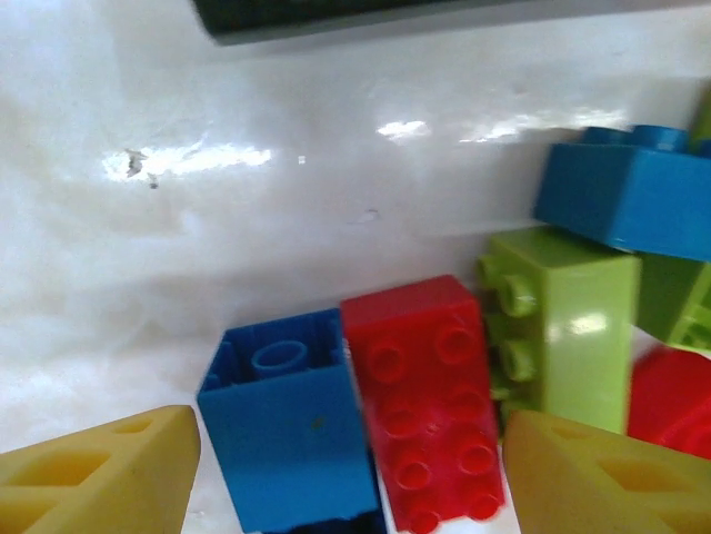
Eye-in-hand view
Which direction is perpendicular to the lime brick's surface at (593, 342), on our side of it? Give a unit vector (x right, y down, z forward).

[0.06, 0.31, -0.95]

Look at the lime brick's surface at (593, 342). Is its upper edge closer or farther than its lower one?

Closer.

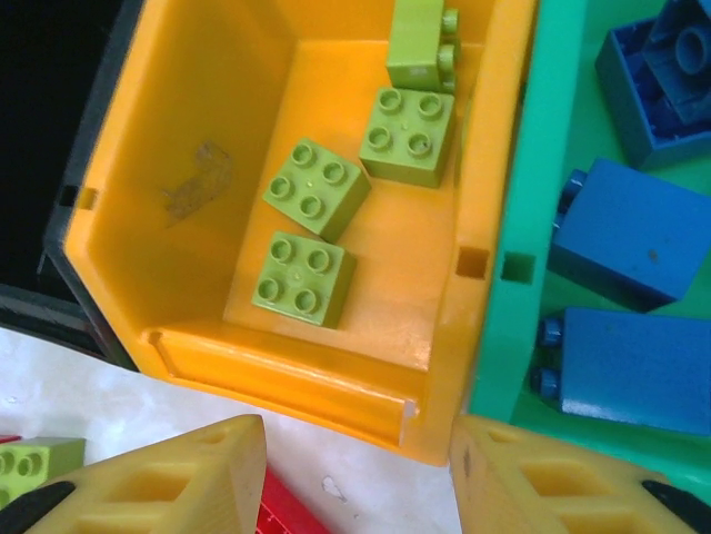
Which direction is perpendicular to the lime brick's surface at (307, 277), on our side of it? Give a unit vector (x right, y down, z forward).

[-0.21, -0.19, -0.96]

